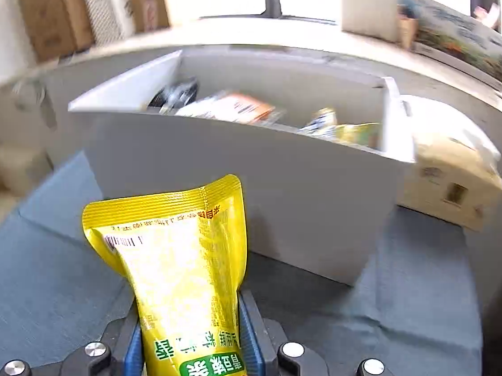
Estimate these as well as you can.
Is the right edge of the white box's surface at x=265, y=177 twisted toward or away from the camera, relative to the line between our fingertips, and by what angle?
33 deg toward

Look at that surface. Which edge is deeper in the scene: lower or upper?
Lower

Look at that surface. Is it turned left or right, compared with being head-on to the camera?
Left

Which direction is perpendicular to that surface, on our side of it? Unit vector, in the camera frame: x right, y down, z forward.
x=-0.40, y=0.55, z=-0.74

